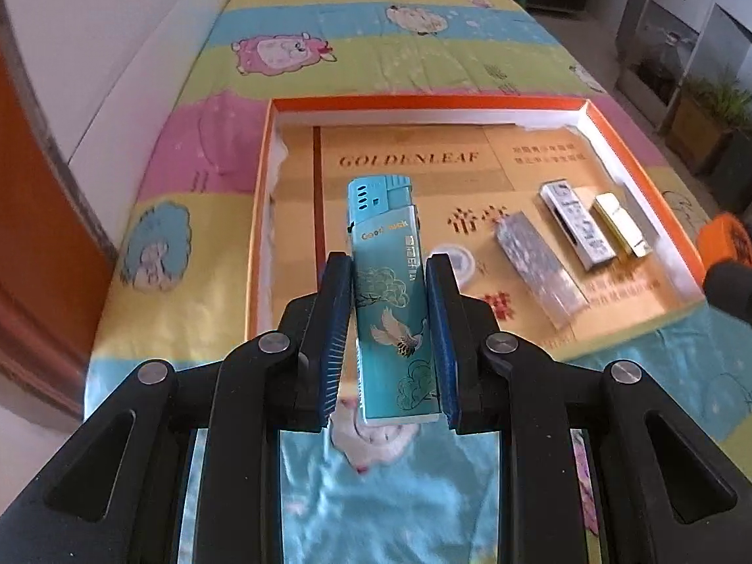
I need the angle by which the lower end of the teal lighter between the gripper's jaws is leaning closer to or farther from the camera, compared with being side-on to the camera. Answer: Closer by 12°
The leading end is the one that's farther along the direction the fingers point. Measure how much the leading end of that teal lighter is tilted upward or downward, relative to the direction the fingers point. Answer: Up by 44°
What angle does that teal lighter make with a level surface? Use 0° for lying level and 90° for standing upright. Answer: 17°
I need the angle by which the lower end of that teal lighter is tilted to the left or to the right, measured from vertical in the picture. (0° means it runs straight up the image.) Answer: Right by 5°
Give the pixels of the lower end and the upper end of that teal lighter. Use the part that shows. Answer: x=401, y=424 and x=377, y=175
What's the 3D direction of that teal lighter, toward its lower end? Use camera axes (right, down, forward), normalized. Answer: [0.08, 0.97, -0.23]
